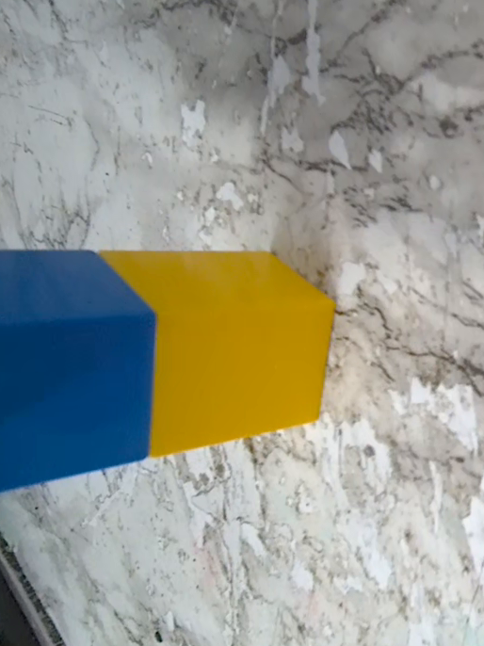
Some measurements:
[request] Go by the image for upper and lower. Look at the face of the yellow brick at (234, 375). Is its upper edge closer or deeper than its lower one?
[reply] closer
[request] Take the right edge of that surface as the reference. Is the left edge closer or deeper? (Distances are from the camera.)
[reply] closer
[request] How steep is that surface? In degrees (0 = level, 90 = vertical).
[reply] 89 degrees
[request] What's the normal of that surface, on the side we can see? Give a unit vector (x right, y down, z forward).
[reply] [0.41, 0.38, -0.83]
